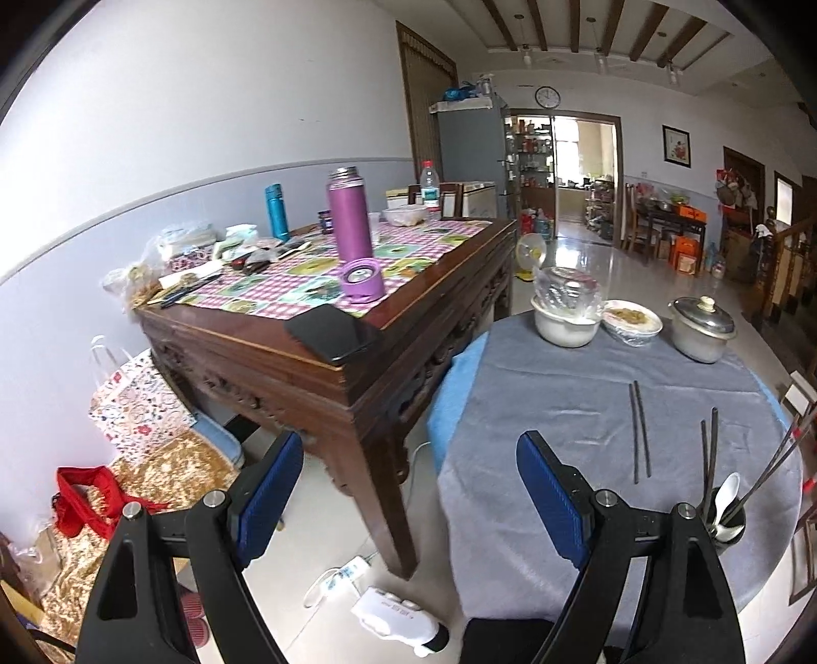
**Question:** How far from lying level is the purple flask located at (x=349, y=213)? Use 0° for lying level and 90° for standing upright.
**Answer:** 87 degrees

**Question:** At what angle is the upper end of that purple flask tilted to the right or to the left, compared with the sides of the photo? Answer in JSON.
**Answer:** {"direction": "left", "degrees": 7}

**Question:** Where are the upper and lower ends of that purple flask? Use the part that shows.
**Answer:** (x=344, y=167) and (x=354, y=260)

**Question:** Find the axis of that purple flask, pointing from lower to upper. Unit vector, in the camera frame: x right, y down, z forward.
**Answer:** x=-0.07, y=-0.89, z=-0.46

